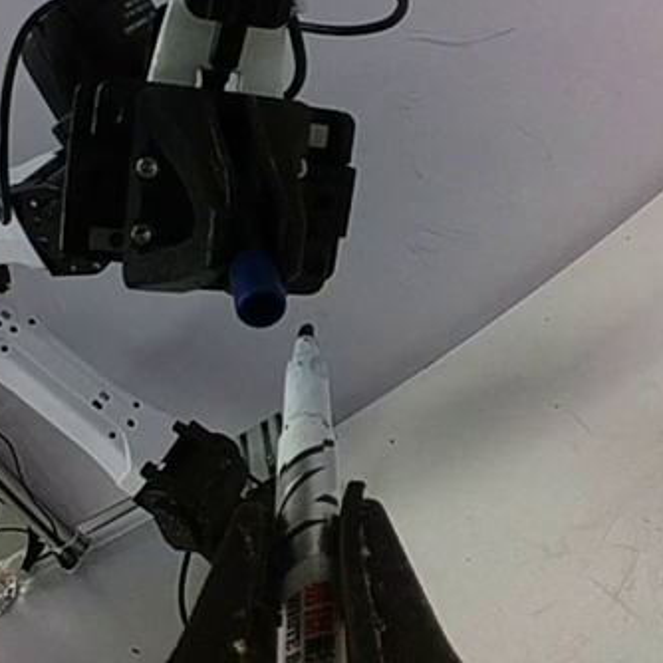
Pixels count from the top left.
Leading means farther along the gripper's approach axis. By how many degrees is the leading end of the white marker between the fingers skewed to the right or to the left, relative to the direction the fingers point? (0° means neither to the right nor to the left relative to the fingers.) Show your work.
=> Ends: upper (305,326); lower (311,662)
Axis, lower to upper (right, down, forward): [-0.04, -0.50, 0.86]
Fingers: [-0.03, -0.62, 0.78]
Result: 0 degrees.
